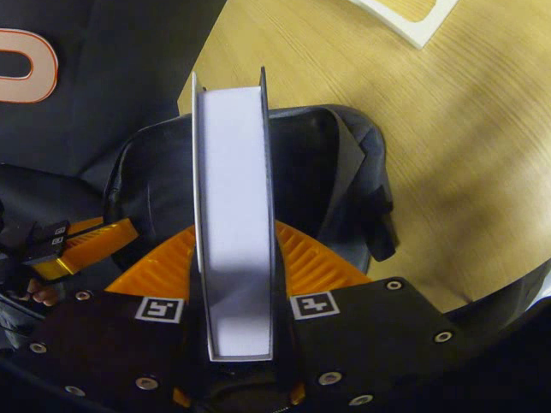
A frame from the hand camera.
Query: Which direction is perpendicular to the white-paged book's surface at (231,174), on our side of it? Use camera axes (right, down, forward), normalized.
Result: x=0.05, y=0.06, z=-1.00
